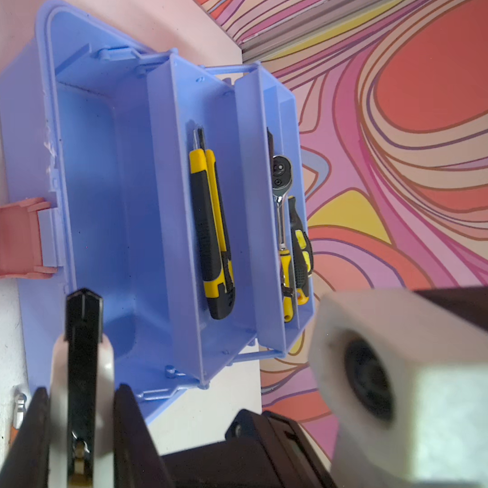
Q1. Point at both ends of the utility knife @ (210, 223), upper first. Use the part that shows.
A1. (197, 128) and (223, 319)

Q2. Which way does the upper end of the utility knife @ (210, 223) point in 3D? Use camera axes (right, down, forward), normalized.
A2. [-0.12, -0.99, -0.11]

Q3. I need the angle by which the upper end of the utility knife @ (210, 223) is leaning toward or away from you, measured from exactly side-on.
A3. Toward me by 3°

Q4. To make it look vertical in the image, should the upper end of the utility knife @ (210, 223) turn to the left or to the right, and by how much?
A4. Turn it to the right by 8°

